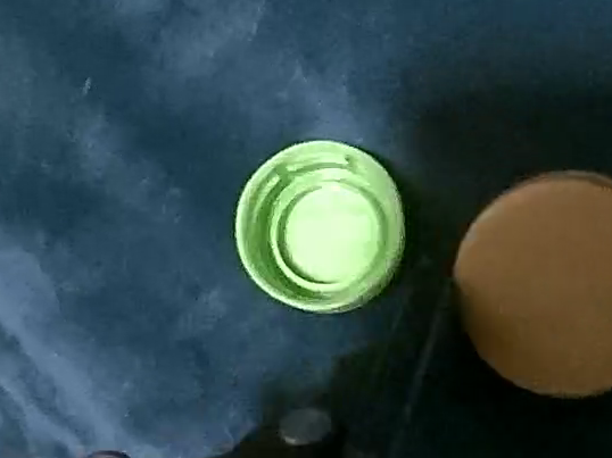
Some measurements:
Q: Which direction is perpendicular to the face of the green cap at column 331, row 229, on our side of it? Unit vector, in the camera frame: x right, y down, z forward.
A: x=-0.35, y=-0.03, z=-0.94
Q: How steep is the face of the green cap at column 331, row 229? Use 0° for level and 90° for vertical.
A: 3°
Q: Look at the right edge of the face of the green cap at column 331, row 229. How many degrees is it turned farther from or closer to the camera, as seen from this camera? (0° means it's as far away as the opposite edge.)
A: 18° closer
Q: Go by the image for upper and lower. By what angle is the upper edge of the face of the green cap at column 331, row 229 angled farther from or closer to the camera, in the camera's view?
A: 2° farther
